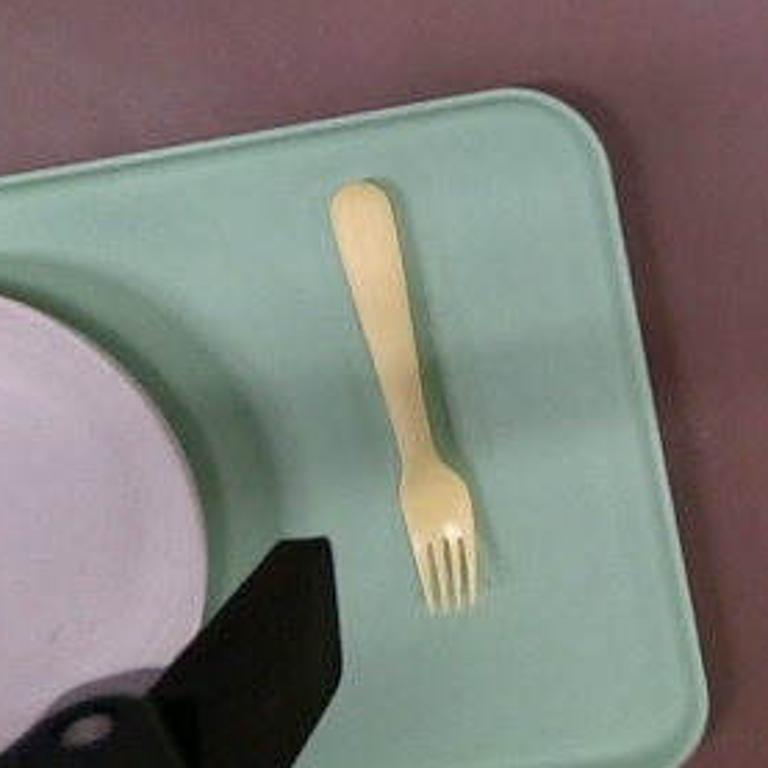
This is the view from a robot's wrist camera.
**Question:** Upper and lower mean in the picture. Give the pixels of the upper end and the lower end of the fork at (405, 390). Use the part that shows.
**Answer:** (353, 182) and (459, 609)

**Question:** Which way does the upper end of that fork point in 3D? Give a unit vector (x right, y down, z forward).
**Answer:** (-0.25, -0.93, -0.25)

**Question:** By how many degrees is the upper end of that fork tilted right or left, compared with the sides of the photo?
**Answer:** 14° left

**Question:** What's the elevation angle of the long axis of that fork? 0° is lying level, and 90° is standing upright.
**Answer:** 1°

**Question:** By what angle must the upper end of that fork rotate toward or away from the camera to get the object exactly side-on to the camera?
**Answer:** turn it 16° away from the camera

